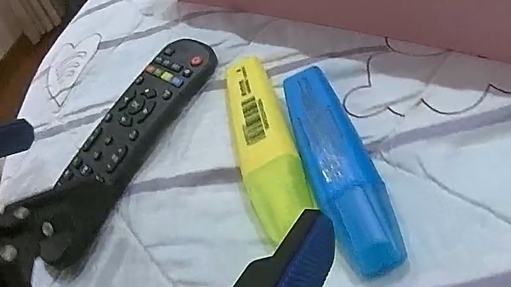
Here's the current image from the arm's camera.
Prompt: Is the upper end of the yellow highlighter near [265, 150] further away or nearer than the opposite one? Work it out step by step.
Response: Ends: upper [243, 58]; lower [293, 240]
Axis, lower to upper (right, down, forward): x=-0.18, y=-0.72, z=0.67
Result: further away

